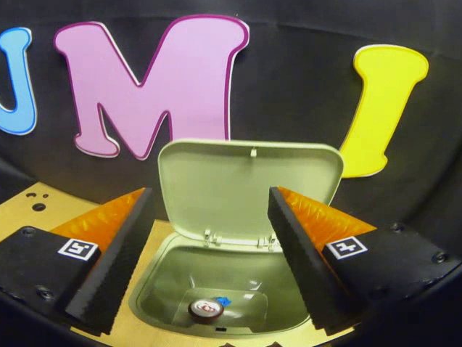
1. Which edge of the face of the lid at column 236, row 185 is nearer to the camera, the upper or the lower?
upper
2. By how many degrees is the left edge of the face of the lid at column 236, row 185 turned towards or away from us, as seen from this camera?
6° away
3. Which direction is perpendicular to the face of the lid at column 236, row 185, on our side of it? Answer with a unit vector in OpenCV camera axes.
x=-0.10, y=0.59, z=-0.80
